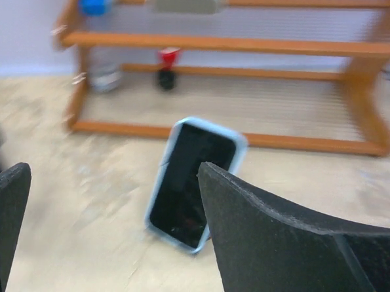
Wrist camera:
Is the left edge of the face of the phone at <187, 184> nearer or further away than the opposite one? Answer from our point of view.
Further away.
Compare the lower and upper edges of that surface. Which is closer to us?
Upper.
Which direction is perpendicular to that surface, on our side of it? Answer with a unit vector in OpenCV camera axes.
x=-0.26, y=0.20, z=-0.94
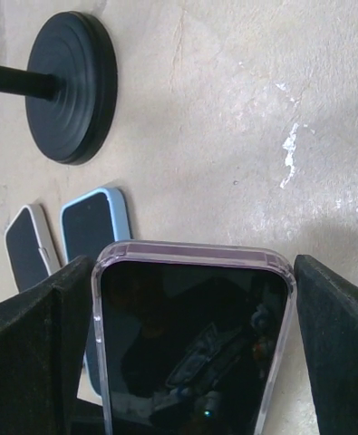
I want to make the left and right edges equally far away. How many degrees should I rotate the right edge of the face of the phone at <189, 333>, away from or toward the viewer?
Turn it away from the viewer by 1°.
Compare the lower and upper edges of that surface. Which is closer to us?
Upper.
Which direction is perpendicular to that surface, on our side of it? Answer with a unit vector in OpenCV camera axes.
x=-0.04, y=0.40, z=-0.92
